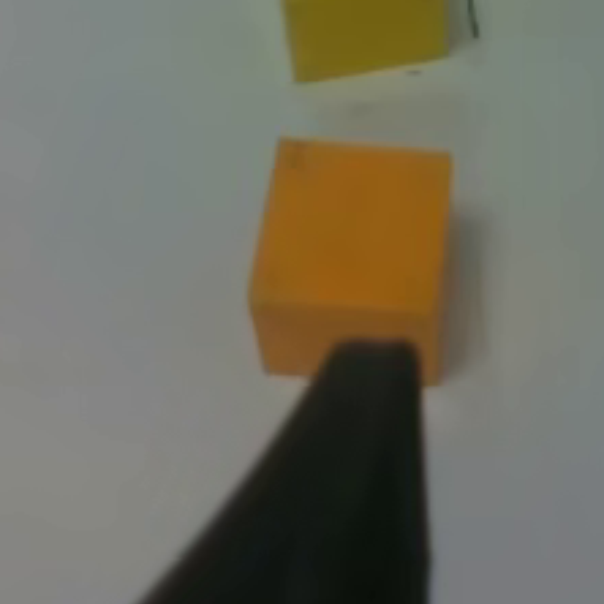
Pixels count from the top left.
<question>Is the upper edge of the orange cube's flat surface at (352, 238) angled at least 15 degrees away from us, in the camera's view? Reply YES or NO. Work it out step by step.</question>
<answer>Normal (right, down, forward): [-0.07, -0.46, -0.88]
Result: YES</answer>
